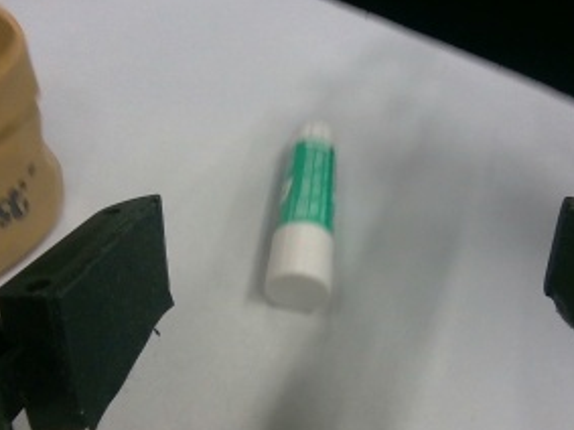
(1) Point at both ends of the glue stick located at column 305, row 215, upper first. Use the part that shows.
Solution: column 318, row 122 and column 293, row 310
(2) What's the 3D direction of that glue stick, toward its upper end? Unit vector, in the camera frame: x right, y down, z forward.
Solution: [0.13, -0.75, 0.65]
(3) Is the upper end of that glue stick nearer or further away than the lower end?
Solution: Further away.
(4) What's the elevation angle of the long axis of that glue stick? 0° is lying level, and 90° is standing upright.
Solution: 2°.
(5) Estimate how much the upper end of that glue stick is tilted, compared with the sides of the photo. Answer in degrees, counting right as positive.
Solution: 8
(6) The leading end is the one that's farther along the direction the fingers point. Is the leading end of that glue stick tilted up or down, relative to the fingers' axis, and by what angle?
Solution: 29° up.
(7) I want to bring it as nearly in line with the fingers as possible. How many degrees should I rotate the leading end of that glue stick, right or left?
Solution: Turn it 6° left.
